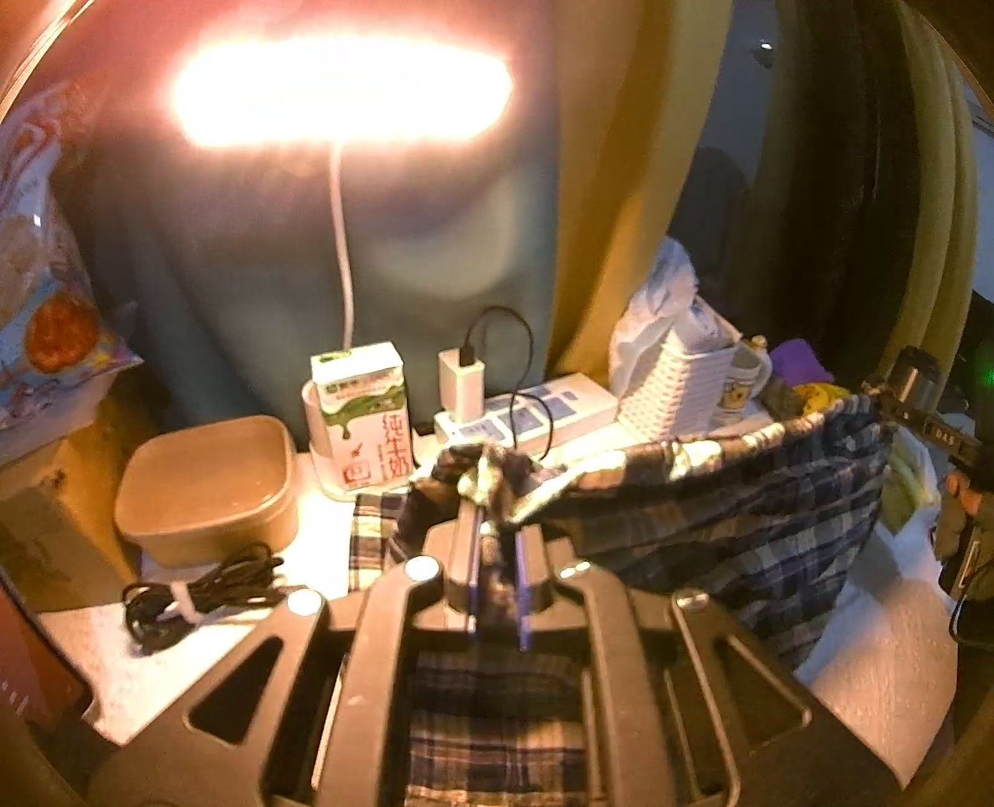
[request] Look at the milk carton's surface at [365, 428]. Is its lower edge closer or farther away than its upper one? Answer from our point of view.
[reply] Farther away.
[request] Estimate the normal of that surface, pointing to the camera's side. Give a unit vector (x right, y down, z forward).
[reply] (0.43, 0.49, -0.75)
